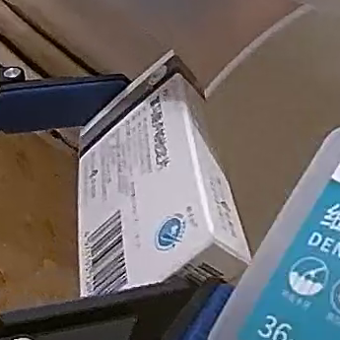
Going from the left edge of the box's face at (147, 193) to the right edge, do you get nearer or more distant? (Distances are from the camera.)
nearer
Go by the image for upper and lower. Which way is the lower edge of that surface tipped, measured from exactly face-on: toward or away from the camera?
toward the camera
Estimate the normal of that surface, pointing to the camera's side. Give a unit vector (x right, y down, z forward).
(-0.69, -0.48, -0.54)
